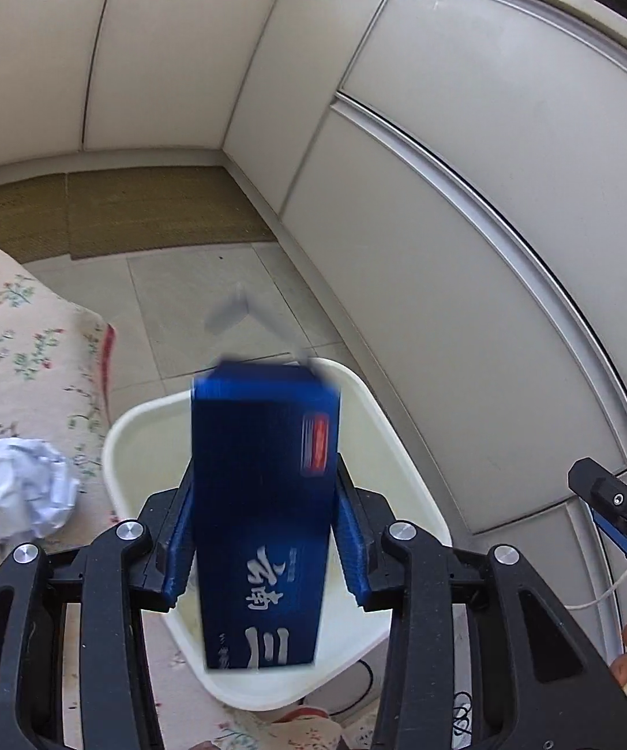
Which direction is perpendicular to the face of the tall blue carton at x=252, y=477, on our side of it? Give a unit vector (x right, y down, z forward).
x=0.22, y=-0.15, z=-0.96
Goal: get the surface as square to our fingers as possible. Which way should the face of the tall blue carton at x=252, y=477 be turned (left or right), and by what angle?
turn it left by 5 degrees
